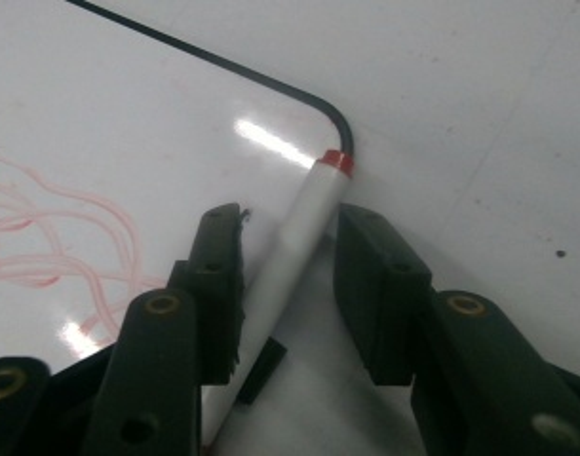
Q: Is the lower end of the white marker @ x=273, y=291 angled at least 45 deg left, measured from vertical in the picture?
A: no
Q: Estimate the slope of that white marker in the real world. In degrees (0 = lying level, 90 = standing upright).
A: 1 deg
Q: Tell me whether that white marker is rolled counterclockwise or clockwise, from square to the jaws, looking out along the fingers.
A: clockwise
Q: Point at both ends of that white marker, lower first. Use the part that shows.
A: x=201, y=443 and x=339, y=151
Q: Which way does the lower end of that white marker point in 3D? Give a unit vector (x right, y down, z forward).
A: x=-0.42, y=0.88, z=-0.24
